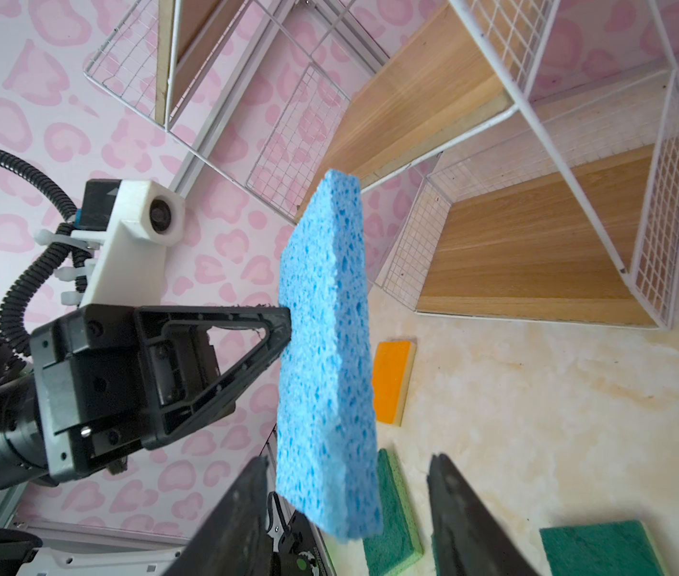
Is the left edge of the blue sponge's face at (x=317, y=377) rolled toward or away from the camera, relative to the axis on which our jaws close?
away from the camera
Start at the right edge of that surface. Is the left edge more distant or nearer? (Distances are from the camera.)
more distant
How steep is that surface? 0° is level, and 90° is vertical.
21 deg
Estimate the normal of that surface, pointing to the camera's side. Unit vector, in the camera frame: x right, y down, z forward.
[-0.91, -0.11, -0.40]
